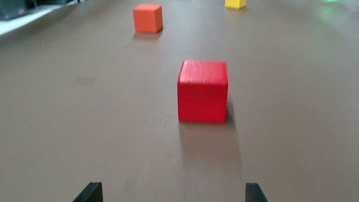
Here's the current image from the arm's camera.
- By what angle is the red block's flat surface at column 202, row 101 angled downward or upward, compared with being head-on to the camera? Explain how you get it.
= Normal (right, down, forward): (-0.14, 0.50, -0.86)
Result: 30 degrees down.
